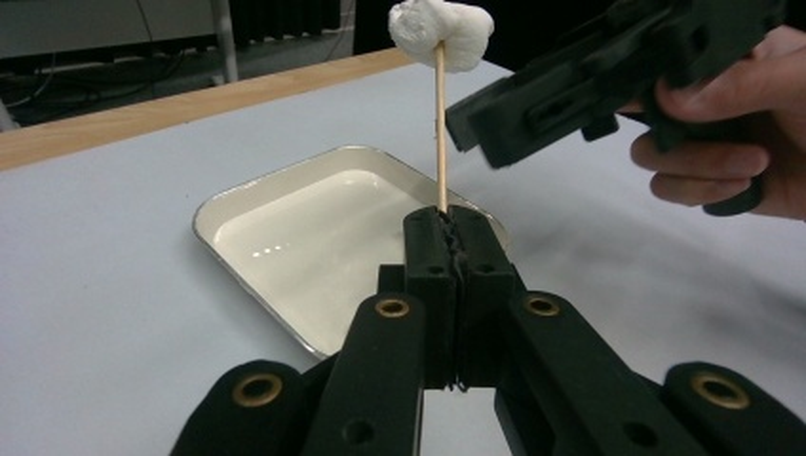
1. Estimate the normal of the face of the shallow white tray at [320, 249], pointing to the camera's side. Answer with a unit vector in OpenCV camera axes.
x=0.13, y=-0.75, z=-0.65
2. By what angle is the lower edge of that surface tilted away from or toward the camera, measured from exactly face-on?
toward by 45°
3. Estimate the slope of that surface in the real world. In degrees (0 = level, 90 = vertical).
0°
